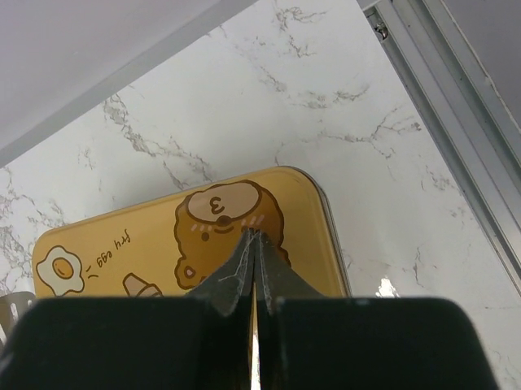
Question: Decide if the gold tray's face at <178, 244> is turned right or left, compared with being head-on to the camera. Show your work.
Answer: Normal (right, down, forward): x=-0.28, y=-0.05, z=-0.96
Result: Left

